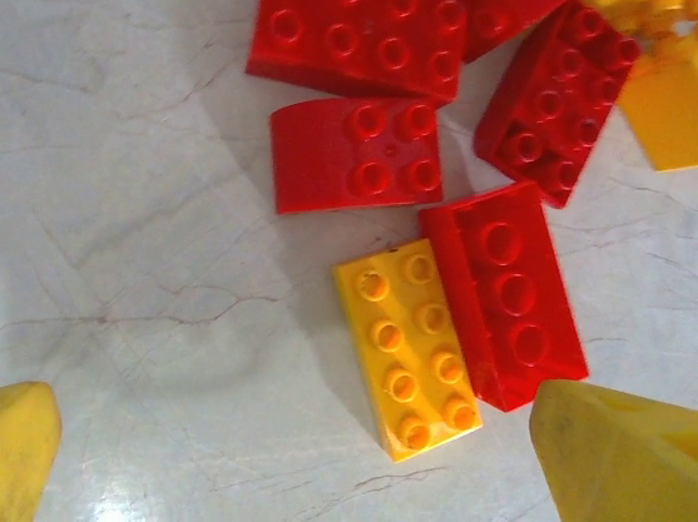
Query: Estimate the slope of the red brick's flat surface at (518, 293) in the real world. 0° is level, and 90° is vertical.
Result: 5 degrees.
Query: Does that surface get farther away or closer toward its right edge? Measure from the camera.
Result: Farther away.
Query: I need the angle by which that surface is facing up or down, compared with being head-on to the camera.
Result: Down by 5 degrees.
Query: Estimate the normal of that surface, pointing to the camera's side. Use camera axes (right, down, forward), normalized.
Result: (0.25, 0.03, -0.97)
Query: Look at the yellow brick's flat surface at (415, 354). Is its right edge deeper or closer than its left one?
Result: Deeper.
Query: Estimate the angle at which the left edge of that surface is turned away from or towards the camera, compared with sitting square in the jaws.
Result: Towards the camera by 10 degrees.
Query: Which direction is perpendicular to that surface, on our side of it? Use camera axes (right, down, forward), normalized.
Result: (0.29, 0.06, -0.95)
